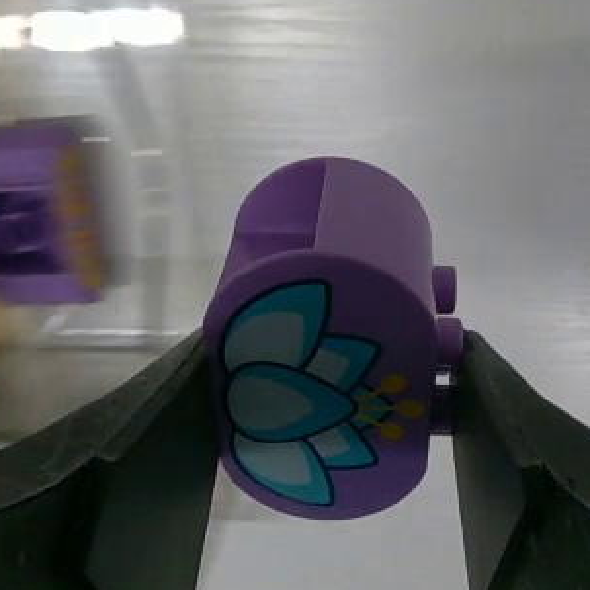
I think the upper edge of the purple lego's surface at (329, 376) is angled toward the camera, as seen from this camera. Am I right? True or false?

true

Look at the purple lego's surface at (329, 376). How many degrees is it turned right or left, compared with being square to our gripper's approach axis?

left by 2°

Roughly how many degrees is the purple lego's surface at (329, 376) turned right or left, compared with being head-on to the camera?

left by 6°

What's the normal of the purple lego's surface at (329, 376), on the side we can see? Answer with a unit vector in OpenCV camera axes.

x=-0.11, y=0.59, z=-0.80

